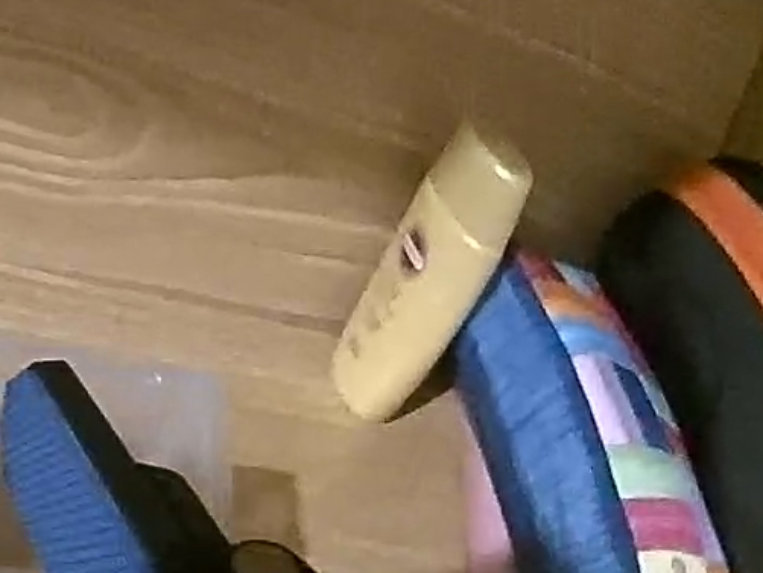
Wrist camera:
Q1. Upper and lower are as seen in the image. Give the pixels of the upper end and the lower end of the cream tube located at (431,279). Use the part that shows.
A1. (501,140) and (349,413)

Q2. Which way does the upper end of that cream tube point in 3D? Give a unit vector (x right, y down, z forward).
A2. [0.45, -0.76, -0.46]

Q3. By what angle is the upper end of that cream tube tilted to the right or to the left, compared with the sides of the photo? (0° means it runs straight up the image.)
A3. to the right by 29°

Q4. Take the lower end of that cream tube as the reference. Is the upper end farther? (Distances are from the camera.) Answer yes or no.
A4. no

